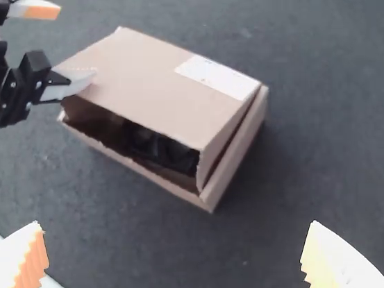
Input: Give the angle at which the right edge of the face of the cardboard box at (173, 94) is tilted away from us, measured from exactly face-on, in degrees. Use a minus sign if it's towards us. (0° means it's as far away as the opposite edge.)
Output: 4
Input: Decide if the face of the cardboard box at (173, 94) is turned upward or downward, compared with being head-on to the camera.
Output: Up
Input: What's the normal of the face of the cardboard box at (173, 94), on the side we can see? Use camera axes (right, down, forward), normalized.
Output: (0.09, -0.64, -0.76)
